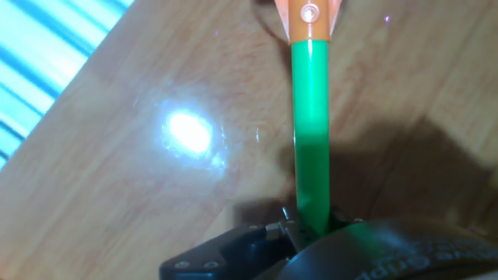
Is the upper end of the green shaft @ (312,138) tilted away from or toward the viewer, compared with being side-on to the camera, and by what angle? 1 deg toward
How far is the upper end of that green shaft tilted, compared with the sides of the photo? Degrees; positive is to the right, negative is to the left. -2
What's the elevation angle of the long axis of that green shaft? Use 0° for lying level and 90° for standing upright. 2 deg
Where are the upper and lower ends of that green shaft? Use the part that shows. (308,40) and (316,235)
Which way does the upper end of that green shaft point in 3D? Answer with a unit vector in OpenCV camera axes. [-0.04, -1.00, -0.01]
